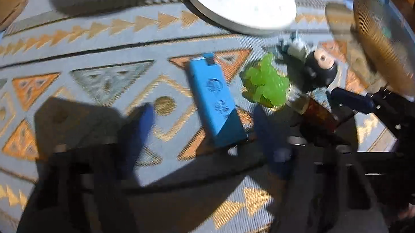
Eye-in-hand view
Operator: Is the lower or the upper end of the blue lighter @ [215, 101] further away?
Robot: Upper.
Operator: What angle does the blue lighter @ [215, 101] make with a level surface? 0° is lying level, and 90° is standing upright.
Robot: 0°.
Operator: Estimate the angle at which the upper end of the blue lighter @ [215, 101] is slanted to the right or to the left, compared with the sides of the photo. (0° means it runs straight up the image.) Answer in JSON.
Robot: {"direction": "left", "degrees": 16}
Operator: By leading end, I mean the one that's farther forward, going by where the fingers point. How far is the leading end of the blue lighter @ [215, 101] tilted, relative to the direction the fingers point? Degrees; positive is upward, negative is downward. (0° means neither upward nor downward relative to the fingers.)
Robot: 43
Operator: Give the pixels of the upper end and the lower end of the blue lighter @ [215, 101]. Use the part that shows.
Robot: [201, 54] and [228, 147]
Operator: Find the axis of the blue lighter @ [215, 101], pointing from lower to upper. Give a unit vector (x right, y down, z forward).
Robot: (-0.25, -0.95, 0.20)
